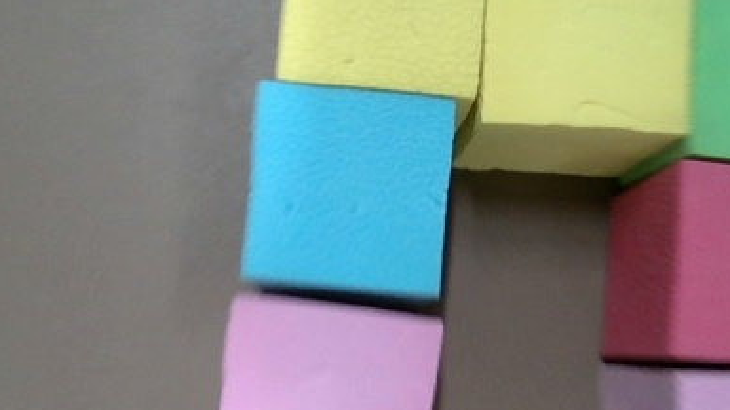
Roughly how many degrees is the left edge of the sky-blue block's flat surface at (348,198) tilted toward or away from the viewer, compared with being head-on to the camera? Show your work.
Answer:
Normal (right, down, forward): [0.04, -0.19, -0.98]
Result: Toward the viewer by 1°
